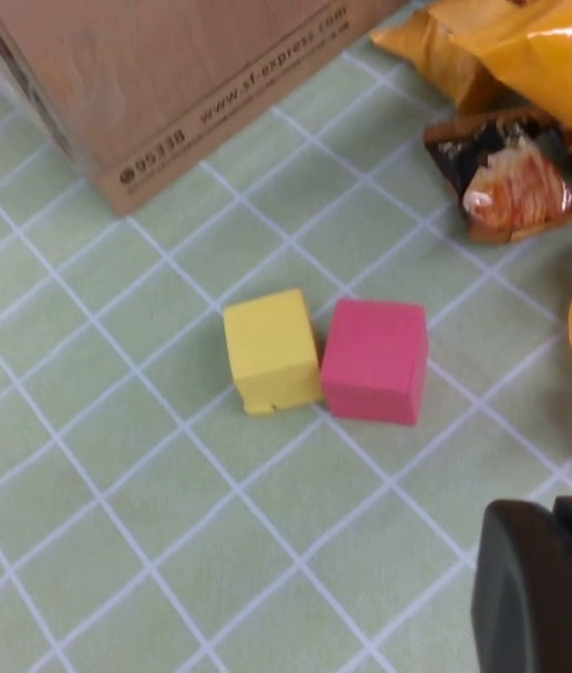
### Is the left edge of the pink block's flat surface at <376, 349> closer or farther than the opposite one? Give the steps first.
Normal (right, down, forward): x=-0.24, y=-0.45, z=-0.86
Result: Farther

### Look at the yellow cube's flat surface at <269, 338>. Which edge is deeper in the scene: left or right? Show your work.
Normal (right, down, forward): x=-0.21, y=-0.45, z=-0.87
Result: The left edge

